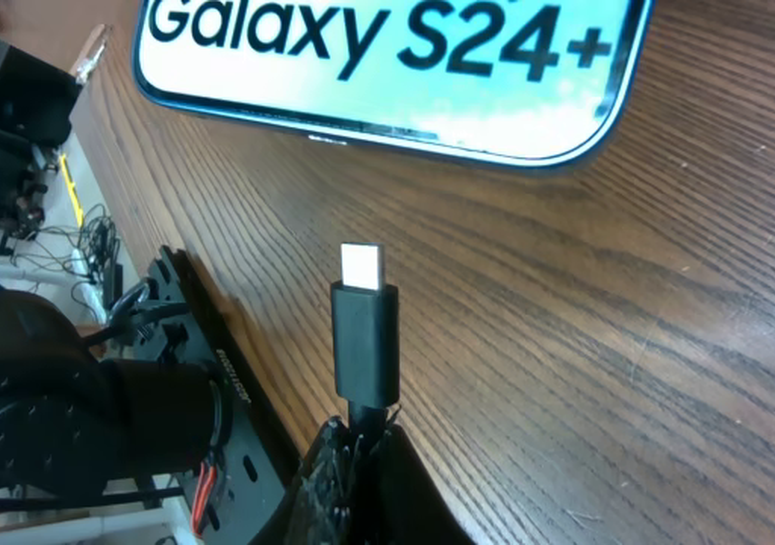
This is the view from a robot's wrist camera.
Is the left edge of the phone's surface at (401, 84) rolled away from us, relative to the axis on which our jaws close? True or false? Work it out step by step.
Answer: Normal (right, down, forward): [-0.36, -0.01, -0.93]
Line between the fingertips: [1.00, 0.01, 0.02]
Result: True.
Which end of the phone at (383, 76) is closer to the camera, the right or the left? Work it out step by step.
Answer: Ends: left (132, 53); right (628, 102)
Axis, right to left (right, down, forward): [-0.91, -0.24, 0.35]
Result: Right.
